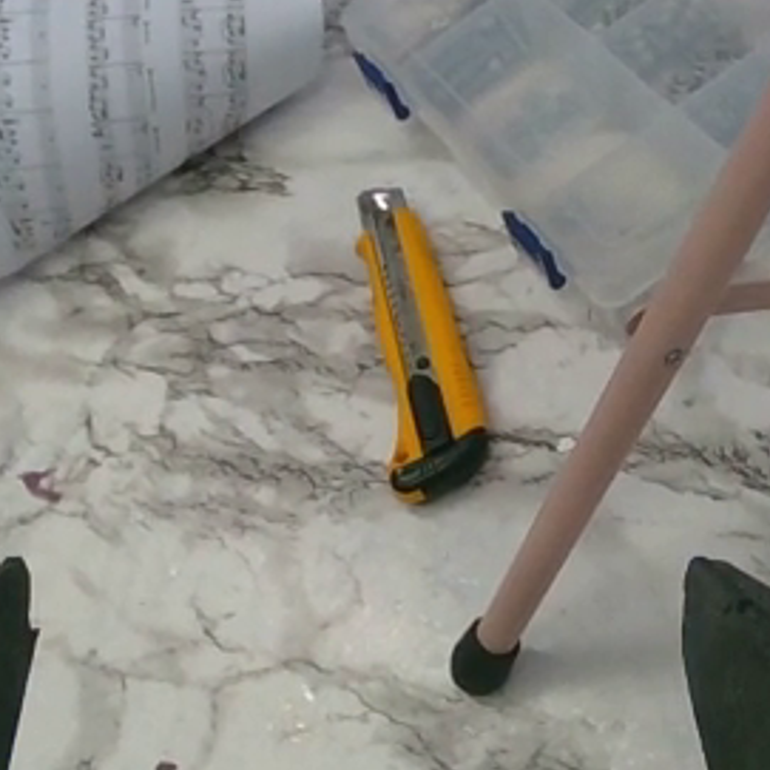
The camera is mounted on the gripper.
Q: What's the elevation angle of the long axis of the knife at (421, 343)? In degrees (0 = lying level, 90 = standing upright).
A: 1°.
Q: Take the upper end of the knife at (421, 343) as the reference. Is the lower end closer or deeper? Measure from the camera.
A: Closer.
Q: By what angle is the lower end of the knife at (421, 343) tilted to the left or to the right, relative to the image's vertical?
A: Right by 14°.
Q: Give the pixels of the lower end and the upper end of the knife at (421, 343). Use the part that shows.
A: (458, 496) and (382, 188)
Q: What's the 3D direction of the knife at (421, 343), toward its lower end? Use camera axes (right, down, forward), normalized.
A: [0.18, 0.80, -0.57]
